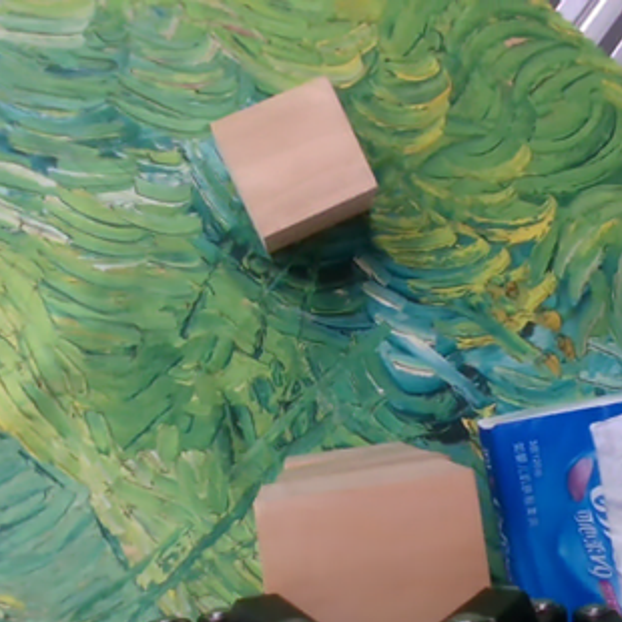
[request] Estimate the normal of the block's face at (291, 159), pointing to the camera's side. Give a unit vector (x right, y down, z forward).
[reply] (0.01, -0.09, -1.00)
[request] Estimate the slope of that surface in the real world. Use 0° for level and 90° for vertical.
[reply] 1°
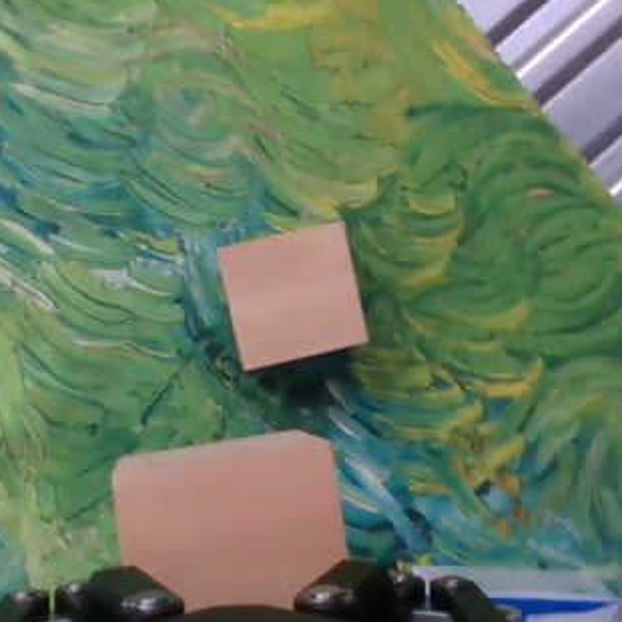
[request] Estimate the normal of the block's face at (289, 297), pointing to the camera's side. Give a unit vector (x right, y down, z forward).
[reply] (0.10, 0.03, -0.99)
